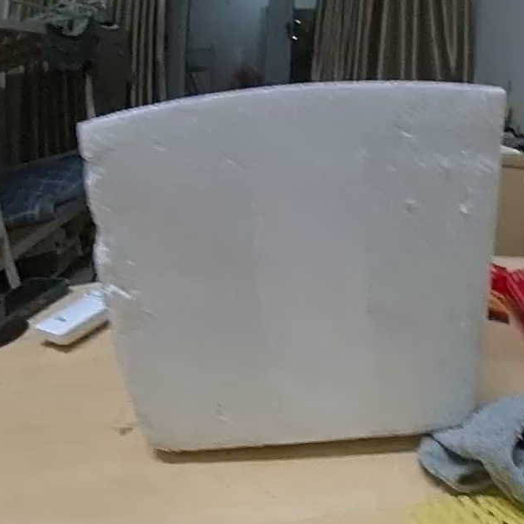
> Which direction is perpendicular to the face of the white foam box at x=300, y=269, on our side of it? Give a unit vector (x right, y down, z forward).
[-0.11, 0.28, -0.95]
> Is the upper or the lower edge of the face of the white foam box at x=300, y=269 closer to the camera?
upper
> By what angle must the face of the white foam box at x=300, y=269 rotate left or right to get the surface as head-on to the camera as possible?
turn it right by 3°
